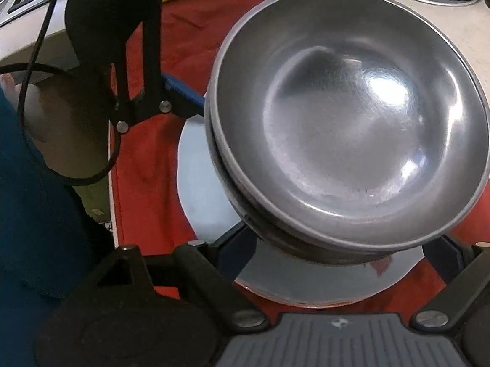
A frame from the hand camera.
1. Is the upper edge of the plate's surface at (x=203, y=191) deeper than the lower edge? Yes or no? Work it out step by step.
Normal (right, down, forward): x=-0.03, y=-0.38, z=-0.93
Result: yes
